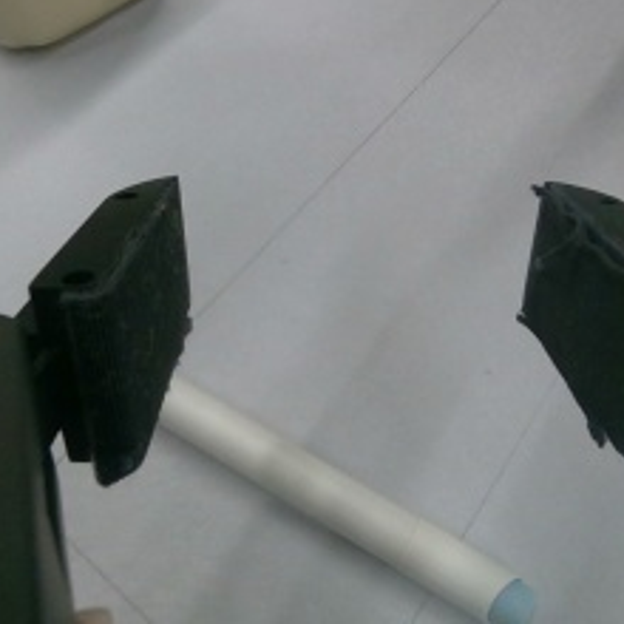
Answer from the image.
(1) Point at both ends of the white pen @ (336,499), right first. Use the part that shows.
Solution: (531,617) and (162,395)
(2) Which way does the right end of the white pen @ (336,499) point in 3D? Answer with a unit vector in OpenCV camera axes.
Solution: x=0.85, y=0.43, z=-0.28
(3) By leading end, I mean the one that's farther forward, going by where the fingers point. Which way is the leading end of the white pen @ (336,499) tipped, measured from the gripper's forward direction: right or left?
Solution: Left.
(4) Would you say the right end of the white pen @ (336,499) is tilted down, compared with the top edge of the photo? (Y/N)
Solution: Y
